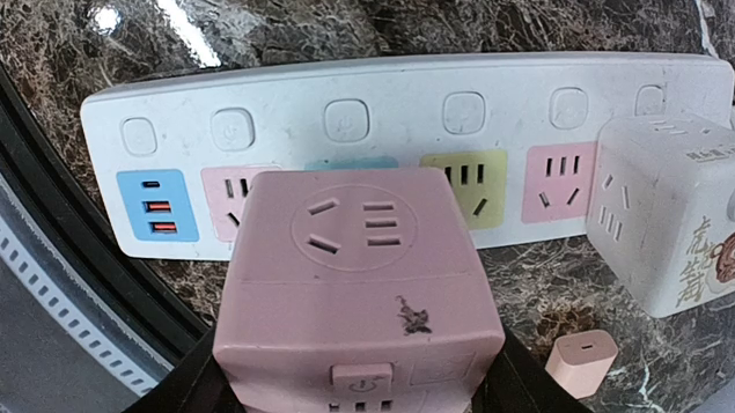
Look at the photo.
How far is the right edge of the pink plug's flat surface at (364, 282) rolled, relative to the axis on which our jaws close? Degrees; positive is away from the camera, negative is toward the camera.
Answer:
0
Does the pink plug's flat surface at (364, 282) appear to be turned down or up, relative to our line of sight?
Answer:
Up.
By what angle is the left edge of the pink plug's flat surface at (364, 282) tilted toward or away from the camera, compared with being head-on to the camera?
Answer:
0 degrees.
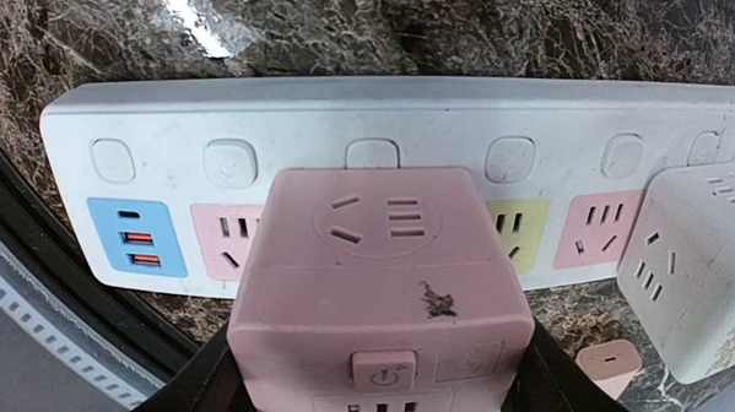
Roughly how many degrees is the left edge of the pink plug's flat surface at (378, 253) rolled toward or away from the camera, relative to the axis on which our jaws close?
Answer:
1 degree toward the camera.
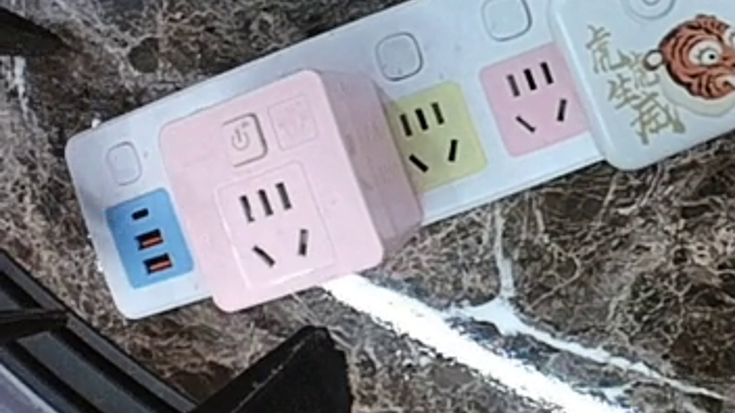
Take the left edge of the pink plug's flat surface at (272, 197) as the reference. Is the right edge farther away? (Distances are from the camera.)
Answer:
No.
